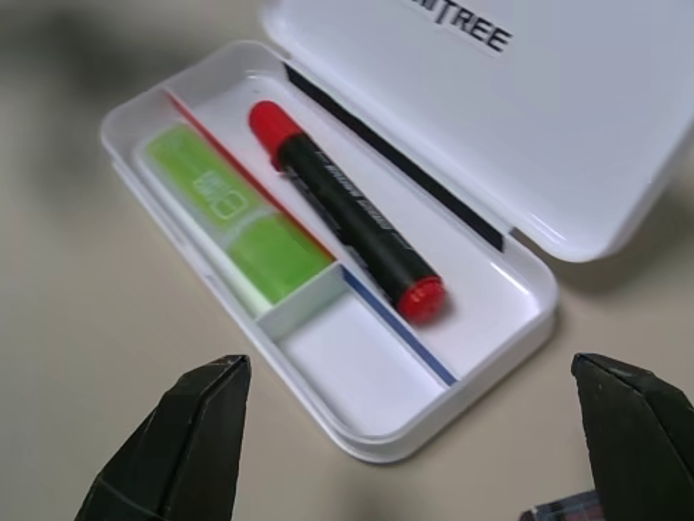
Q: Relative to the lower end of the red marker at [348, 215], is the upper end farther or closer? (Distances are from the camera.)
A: Farther
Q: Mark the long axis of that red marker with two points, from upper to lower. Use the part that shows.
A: [255, 106] and [434, 315]
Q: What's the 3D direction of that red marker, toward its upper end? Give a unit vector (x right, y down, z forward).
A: x=-0.52, y=-0.64, z=0.57
